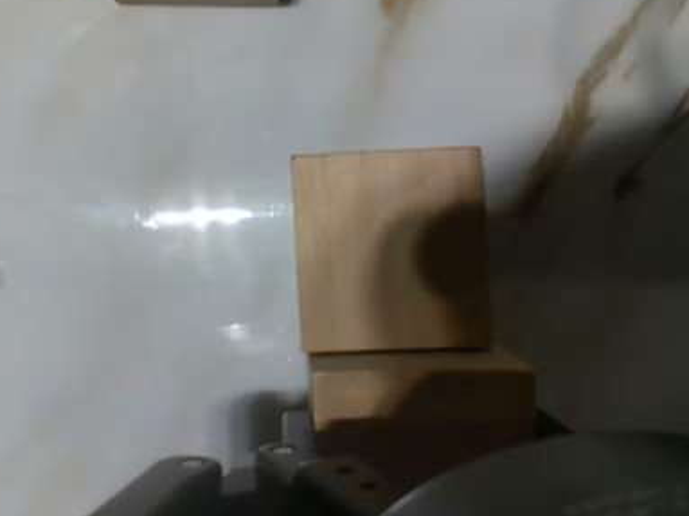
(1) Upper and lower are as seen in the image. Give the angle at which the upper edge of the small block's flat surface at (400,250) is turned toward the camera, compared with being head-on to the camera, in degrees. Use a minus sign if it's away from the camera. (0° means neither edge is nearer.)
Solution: 1
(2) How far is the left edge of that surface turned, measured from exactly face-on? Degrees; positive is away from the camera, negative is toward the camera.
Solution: -7
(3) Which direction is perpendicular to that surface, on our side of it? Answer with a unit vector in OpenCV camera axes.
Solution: x=0.05, y=0.02, z=-1.00
